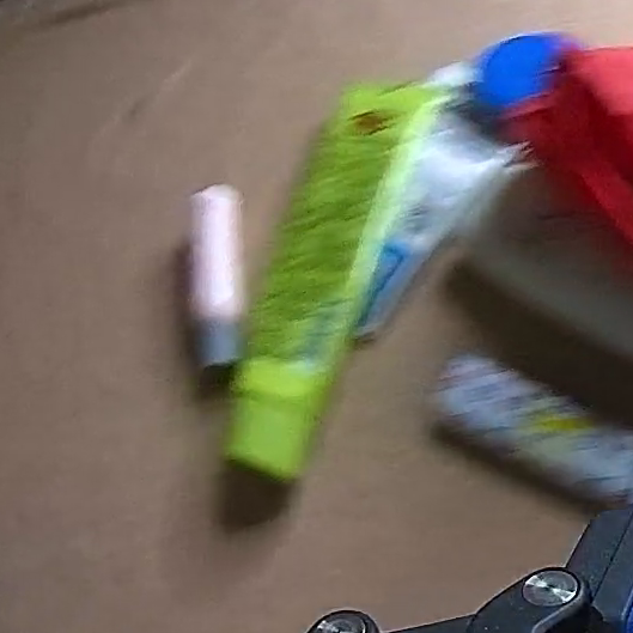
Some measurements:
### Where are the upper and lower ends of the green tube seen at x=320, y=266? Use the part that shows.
x=403, y=68 and x=263, y=473

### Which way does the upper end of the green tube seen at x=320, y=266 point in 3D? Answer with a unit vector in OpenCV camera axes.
x=0.31, y=-0.87, z=0.38

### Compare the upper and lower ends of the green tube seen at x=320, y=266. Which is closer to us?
lower

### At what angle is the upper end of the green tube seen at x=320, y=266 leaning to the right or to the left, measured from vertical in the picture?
right by 19°

